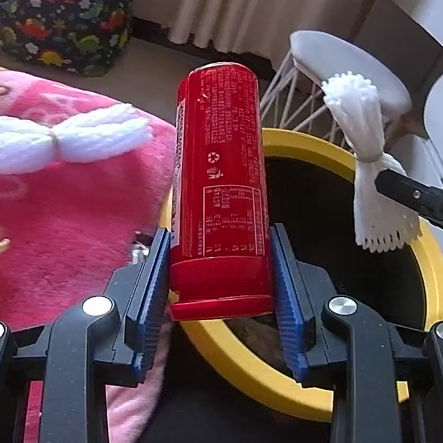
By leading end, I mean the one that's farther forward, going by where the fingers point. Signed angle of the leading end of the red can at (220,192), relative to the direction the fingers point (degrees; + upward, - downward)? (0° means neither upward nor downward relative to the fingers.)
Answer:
53
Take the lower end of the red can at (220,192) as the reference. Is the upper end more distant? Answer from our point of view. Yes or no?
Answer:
Yes
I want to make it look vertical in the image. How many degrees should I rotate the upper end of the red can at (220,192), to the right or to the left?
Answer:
0°
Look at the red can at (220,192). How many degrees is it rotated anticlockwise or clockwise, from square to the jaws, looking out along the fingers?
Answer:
0°
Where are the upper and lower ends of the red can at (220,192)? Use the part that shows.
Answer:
(219,63) and (221,320)
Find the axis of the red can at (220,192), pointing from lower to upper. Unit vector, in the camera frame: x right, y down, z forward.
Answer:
(-0.01, -0.98, 0.19)
